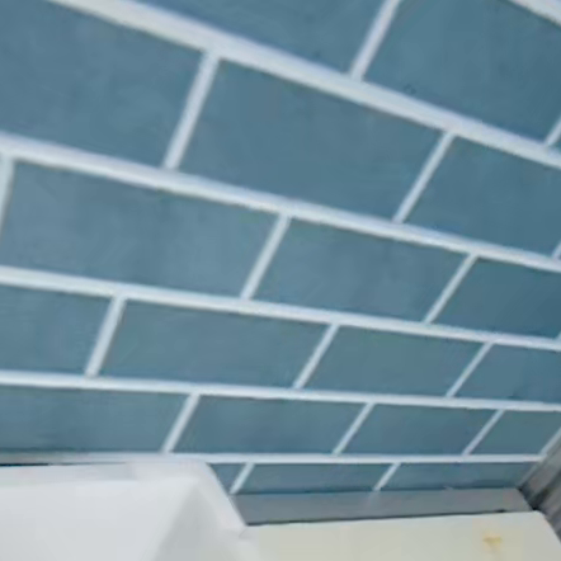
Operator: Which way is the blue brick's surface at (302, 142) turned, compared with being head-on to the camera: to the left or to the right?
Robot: To the right.
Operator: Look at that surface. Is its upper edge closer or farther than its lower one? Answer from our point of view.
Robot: Closer.
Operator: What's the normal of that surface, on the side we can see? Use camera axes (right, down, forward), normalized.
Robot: (0.48, 0.60, -0.64)
